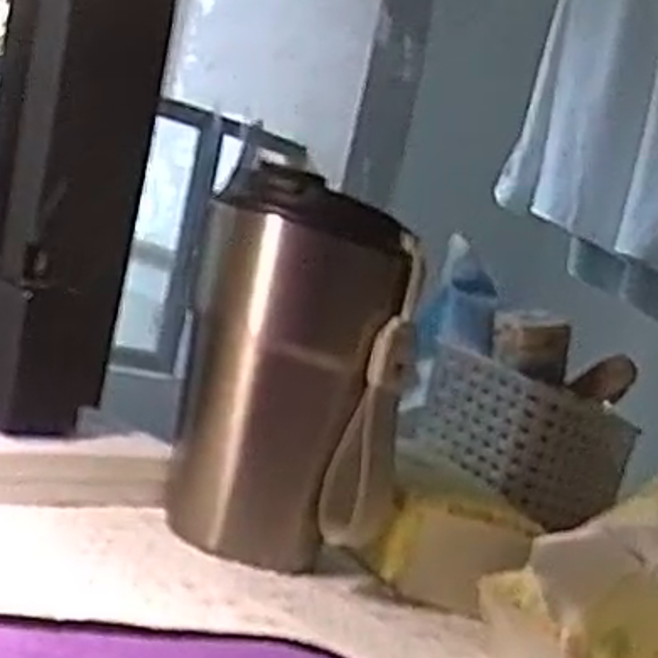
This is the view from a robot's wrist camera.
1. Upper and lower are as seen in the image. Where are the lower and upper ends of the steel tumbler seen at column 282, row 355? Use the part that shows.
column 219, row 557 and column 335, row 155
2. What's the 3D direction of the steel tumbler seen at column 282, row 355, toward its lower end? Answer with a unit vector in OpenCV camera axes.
[-0.33, 0.94, 0.07]
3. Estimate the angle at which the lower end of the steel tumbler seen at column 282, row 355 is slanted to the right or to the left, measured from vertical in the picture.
left by 16 degrees
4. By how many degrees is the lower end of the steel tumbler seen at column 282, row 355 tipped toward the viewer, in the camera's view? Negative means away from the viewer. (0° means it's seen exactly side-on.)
-7
